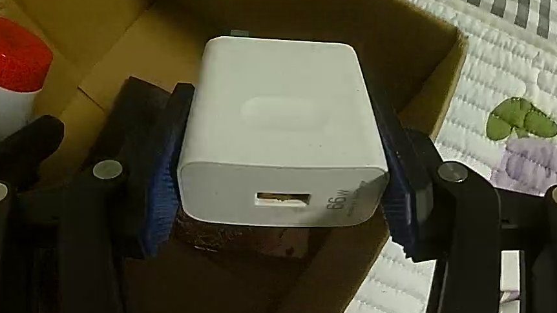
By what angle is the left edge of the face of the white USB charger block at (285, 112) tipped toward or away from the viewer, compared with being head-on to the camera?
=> 7° toward
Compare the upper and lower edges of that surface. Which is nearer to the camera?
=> lower
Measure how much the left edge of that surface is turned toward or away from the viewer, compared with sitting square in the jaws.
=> 4° toward
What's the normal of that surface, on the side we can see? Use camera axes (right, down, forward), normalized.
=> [0.08, -0.62, -0.78]
